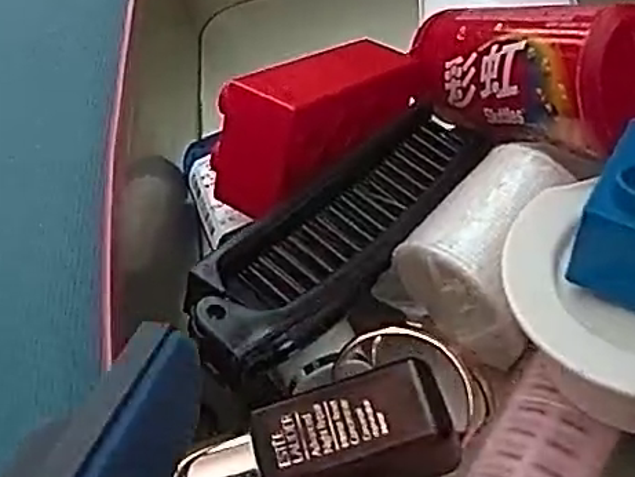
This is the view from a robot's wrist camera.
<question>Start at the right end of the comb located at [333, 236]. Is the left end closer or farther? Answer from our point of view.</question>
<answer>closer</answer>
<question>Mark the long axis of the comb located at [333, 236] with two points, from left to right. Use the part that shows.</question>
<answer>[200, 358] and [466, 113]</answer>
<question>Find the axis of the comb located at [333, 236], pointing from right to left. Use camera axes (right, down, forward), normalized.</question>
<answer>x=-0.60, y=0.54, z=-0.59</answer>
